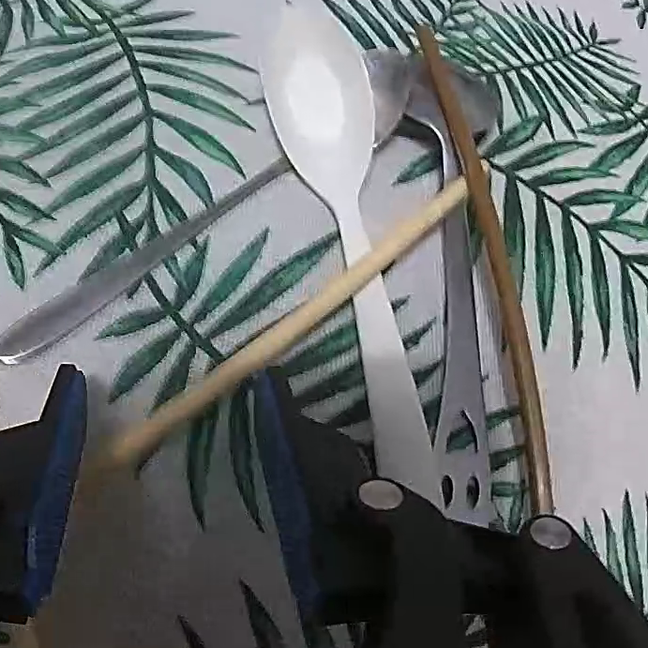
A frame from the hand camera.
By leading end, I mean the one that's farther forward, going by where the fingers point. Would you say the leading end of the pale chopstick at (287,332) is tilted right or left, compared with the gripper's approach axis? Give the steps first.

Ends: right (465,184); left (100,467)
Axis, left to right (right, down, forward): x=0.72, y=-0.58, z=0.38
Fingers: x=-0.25, y=-0.39, z=0.89
Result: right

